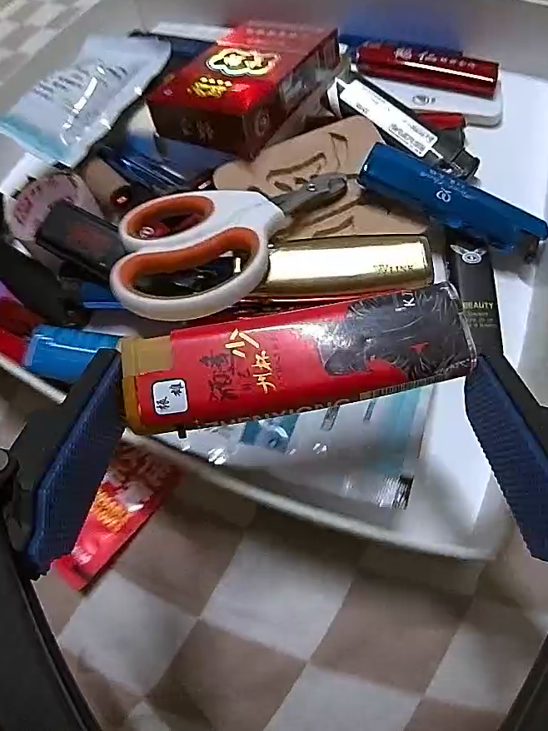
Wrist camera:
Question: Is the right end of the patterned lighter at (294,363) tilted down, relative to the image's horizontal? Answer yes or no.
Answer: No

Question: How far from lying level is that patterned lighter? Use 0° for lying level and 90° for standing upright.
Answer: 7 degrees

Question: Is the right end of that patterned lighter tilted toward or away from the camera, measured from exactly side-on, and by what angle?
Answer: Away from the camera by 4 degrees

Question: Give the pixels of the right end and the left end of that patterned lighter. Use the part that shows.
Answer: (469,321) and (118,392)

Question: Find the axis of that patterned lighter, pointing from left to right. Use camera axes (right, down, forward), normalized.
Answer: x=0.98, y=-0.20, z=0.02

